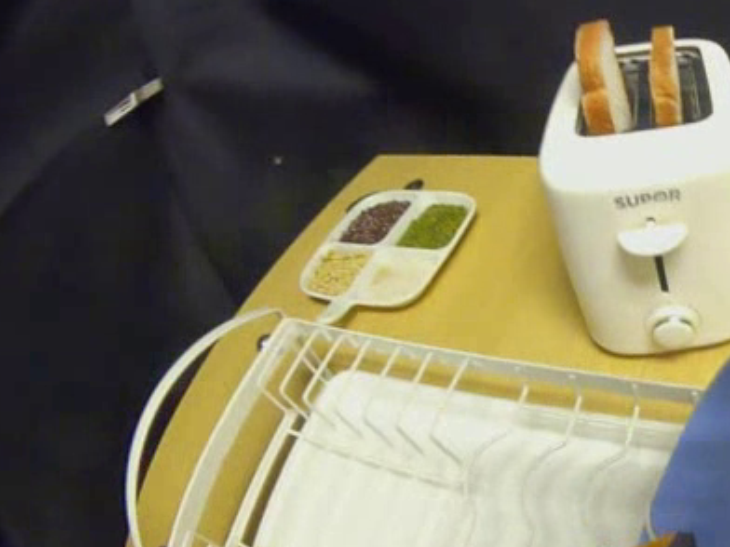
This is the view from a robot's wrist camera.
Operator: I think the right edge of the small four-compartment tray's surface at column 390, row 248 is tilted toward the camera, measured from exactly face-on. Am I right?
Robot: Yes.
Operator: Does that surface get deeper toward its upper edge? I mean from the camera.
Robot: Yes.
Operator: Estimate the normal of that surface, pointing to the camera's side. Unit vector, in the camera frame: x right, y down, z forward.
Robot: [-0.41, -0.71, -0.57]
